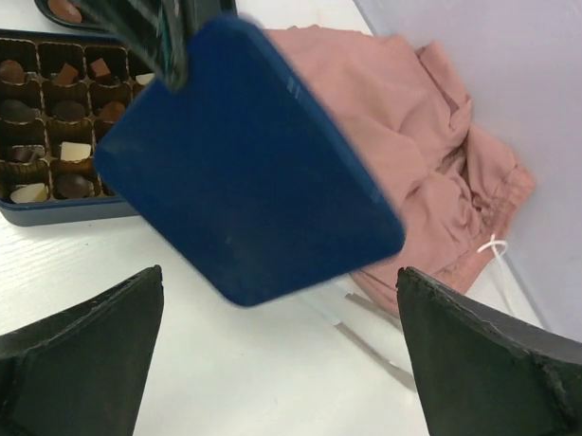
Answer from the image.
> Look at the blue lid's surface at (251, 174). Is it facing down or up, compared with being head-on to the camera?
down
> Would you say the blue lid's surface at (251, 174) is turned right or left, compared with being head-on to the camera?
left
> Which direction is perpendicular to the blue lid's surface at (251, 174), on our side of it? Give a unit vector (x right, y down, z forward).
(-0.26, 0.57, -0.78)
